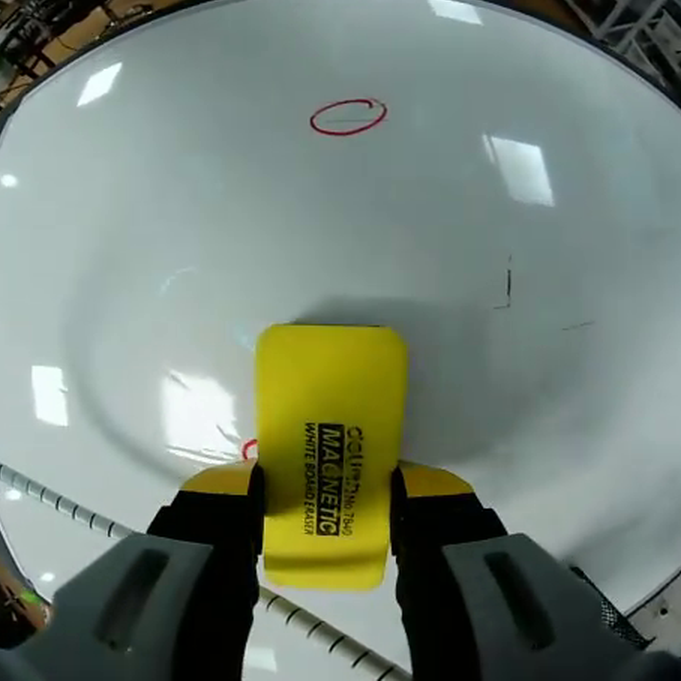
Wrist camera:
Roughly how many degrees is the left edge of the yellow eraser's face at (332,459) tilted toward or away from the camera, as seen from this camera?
1 degree away
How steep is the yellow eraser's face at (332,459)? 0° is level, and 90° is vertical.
2 degrees
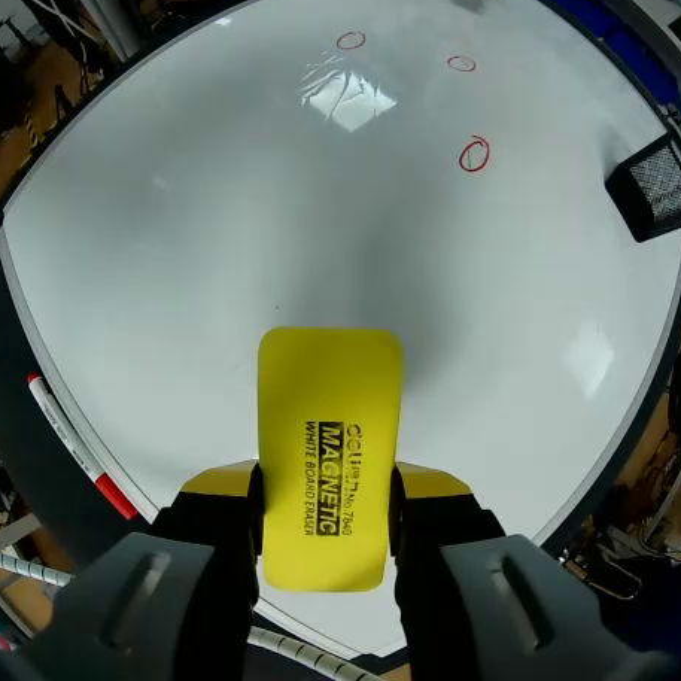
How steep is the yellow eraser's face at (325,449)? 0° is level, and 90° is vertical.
6 degrees
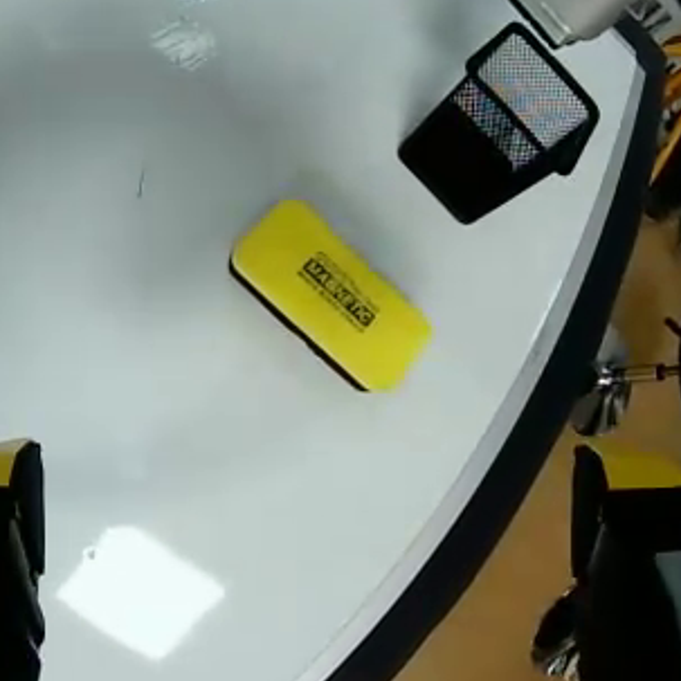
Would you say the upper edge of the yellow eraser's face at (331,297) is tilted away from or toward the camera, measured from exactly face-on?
away
